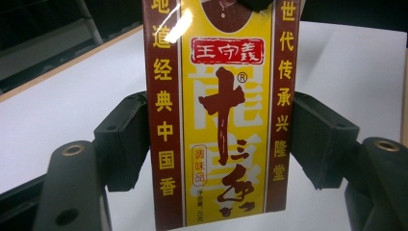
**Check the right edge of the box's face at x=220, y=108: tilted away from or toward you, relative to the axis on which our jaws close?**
away

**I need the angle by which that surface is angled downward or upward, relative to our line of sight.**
down by 8 degrees

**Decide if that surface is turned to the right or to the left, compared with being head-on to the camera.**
right

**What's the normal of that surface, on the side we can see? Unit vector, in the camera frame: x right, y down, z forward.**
[0.16, 0.17, -0.97]

